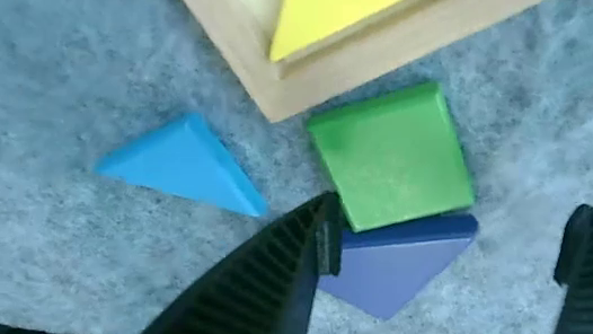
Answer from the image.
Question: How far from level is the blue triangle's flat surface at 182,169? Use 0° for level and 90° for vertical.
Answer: 3 deg

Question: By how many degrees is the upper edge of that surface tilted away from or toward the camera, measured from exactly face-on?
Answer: toward the camera by 36 deg

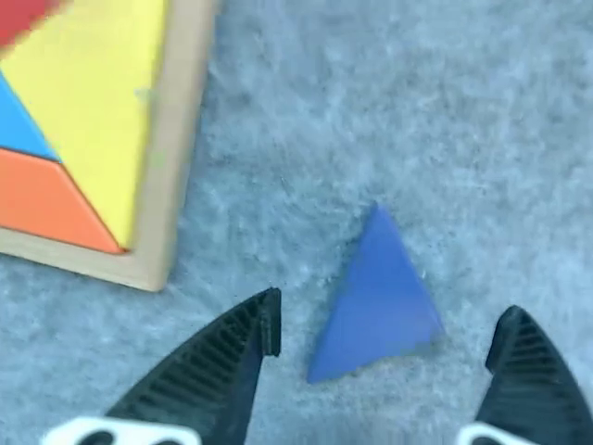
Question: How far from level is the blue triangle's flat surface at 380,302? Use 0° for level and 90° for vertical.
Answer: 2 deg

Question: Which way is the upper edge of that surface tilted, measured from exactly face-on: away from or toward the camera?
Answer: toward the camera

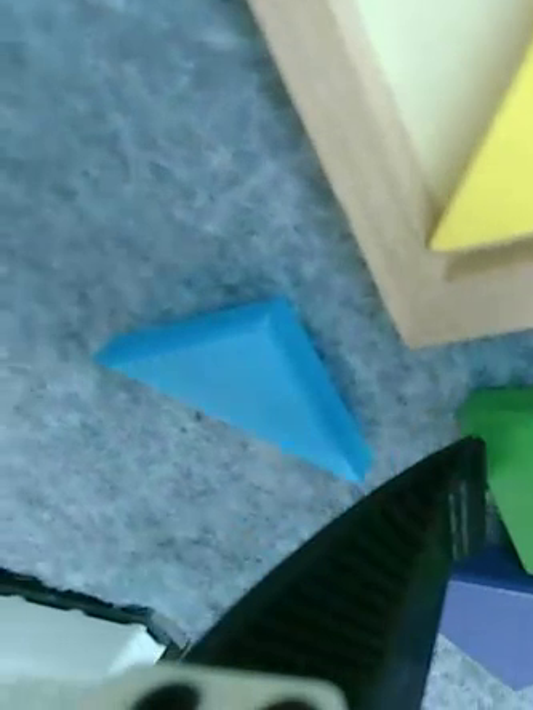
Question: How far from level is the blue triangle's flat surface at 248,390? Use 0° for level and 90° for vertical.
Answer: 3 deg

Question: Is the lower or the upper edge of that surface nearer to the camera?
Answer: the upper edge

